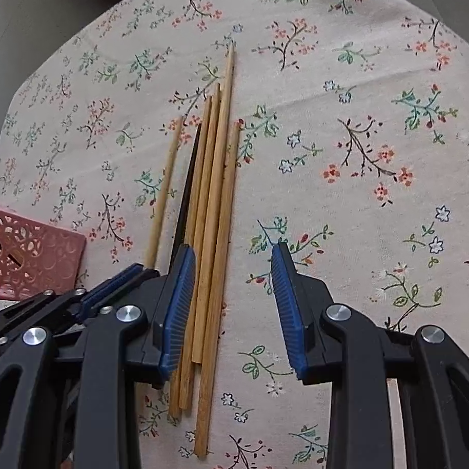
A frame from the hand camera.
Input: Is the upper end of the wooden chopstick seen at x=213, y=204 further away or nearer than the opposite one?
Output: Further away
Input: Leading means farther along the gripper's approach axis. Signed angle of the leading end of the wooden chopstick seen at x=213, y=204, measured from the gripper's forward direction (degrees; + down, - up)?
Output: -57
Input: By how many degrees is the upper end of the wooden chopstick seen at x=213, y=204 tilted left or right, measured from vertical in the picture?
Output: Right by 7°
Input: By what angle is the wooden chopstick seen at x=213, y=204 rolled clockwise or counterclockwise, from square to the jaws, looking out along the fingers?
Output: Clockwise by 7°
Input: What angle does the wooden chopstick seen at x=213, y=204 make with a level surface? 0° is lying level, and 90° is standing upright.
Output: 1°
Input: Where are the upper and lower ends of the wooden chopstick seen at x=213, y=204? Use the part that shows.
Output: x=233, y=45 and x=196, y=362
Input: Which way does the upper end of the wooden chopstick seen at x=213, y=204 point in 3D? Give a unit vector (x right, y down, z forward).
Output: x=0.10, y=-0.99, z=0.13
